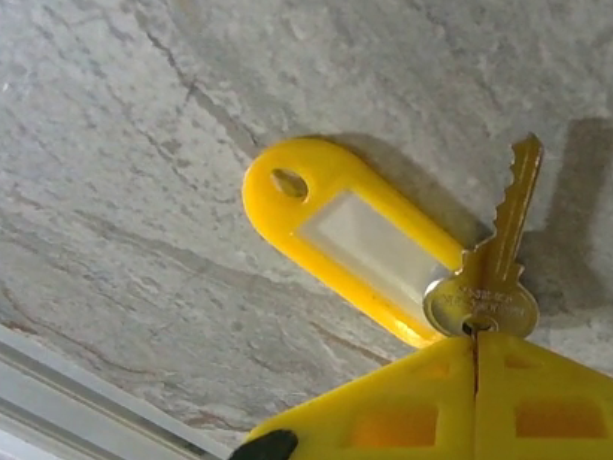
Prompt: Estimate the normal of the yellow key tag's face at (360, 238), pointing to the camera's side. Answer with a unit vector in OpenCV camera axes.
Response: x=-0.29, y=0.66, z=-0.69

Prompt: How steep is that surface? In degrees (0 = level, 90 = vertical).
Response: 5 deg

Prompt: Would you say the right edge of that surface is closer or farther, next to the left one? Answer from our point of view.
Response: Closer

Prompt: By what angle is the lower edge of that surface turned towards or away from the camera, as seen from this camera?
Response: Away by 43 deg

